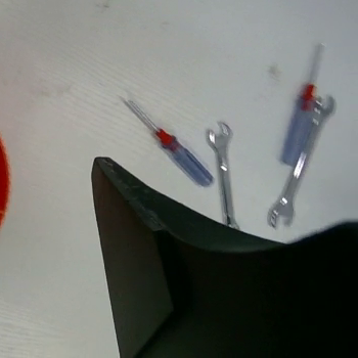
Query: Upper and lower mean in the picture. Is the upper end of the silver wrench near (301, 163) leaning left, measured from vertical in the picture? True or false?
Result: False.
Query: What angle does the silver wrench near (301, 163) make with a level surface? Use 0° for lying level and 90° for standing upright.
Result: 0 degrees.
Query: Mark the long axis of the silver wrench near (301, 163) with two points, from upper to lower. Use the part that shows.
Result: (329, 95) and (274, 228)
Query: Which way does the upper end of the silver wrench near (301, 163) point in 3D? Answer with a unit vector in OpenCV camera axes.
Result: (0.34, -0.92, -0.17)
